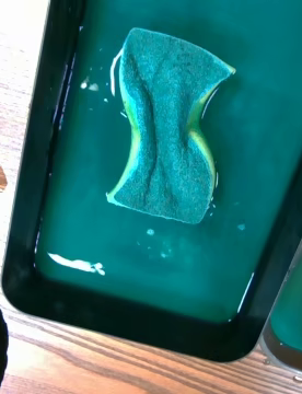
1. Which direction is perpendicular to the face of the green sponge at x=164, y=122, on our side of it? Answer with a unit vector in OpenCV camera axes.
x=-0.09, y=0.29, z=-0.95
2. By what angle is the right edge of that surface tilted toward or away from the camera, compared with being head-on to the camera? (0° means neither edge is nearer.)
3° toward
